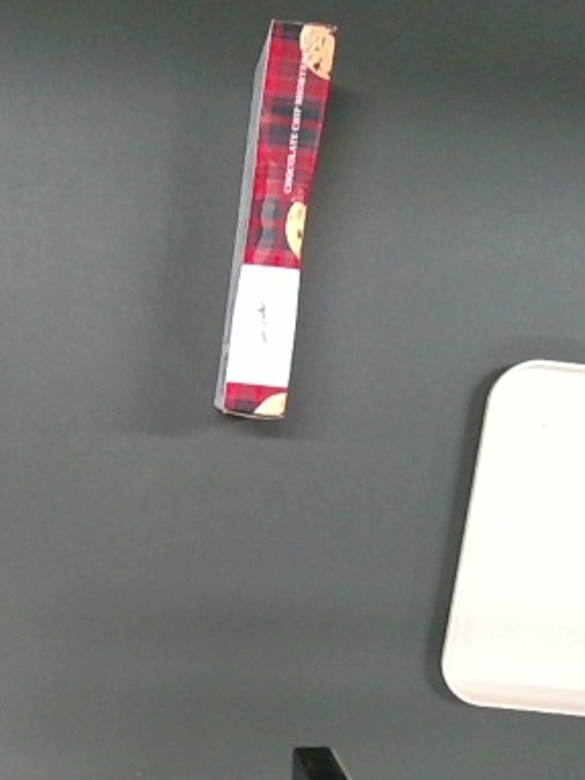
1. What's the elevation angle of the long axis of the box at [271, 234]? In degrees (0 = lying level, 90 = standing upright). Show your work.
Ends: upper [301, 22]; lower [246, 417]
Axis, lower to upper (right, down, forward): [0.13, -0.99, 0.02]
Up: [0.21, 0.03, -0.98]
Result: 1°
